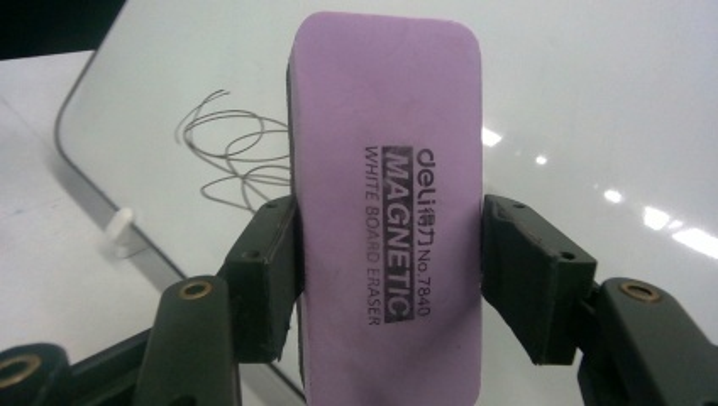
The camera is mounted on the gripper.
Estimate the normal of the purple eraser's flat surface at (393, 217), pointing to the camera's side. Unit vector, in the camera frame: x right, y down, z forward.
[0.15, 0.01, -0.99]

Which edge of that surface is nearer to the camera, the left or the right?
left

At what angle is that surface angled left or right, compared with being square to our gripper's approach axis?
8° right

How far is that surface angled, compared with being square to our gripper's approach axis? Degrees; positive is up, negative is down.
18

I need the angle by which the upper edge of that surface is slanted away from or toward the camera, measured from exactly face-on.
3° toward

